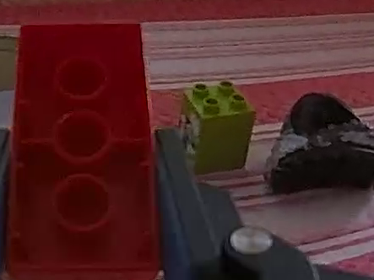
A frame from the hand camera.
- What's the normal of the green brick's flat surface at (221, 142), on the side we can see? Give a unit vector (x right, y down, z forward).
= x=0.31, y=0.54, z=-0.78
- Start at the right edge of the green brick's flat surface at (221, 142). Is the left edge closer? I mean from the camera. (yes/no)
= yes
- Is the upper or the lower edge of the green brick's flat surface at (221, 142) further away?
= lower
